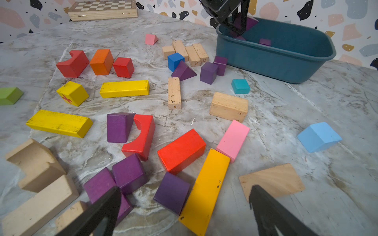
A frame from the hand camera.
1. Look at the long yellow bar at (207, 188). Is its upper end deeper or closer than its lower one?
Deeper
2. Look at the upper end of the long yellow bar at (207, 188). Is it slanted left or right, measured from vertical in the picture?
Right
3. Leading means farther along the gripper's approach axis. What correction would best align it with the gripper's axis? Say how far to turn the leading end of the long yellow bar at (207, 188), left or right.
Turn it left by 31°
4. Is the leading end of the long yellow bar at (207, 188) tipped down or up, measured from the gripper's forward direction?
Up
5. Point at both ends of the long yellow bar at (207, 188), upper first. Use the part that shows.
(220, 153) and (190, 230)
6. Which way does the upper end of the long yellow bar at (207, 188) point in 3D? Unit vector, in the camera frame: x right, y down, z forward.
(0.48, -0.69, 0.55)
